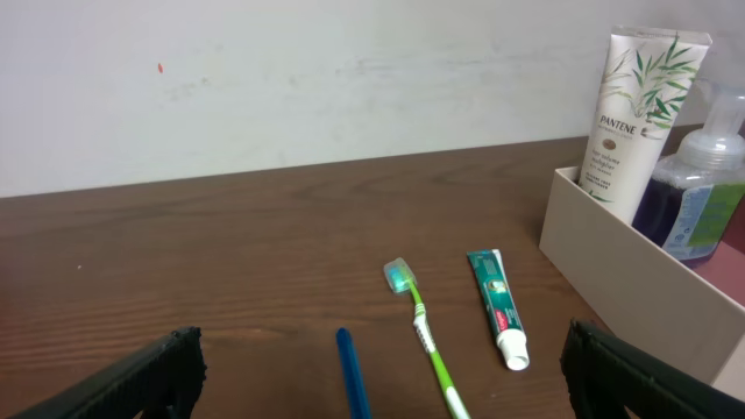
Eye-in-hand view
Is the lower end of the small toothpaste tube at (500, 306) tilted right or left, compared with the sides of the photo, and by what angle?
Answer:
18 degrees right
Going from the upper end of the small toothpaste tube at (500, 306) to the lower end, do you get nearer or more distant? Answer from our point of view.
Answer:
nearer
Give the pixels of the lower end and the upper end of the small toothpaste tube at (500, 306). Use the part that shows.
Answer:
(520, 369) and (482, 249)
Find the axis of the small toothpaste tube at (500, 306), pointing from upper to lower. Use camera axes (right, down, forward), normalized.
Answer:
(-0.05, 0.52, -0.85)
